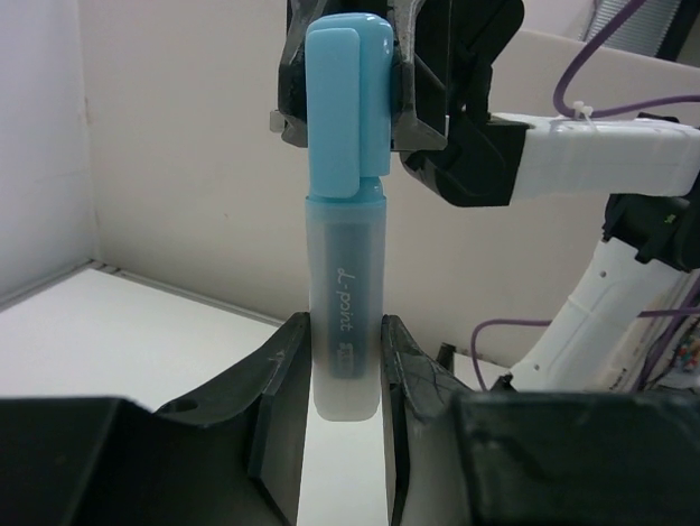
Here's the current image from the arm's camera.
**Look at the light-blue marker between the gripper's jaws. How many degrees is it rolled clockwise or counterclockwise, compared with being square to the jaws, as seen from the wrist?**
3° clockwise

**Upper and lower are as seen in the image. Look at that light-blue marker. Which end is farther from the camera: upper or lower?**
lower

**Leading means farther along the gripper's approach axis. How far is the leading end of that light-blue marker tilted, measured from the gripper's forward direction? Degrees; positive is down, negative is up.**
-62

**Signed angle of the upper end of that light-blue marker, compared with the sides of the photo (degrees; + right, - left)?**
1

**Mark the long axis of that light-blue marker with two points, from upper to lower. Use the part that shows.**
<352, 13> and <342, 420>

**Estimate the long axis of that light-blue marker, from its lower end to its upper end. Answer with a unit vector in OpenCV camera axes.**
[0.03, -0.93, -0.36]

